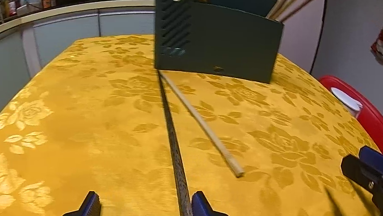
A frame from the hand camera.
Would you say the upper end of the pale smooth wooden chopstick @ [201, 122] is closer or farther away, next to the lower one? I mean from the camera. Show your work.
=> Ends: upper [158, 70]; lower [241, 176]
Axis, lower to upper (right, down, forward): (-0.43, -0.52, 0.74)
Result: farther away
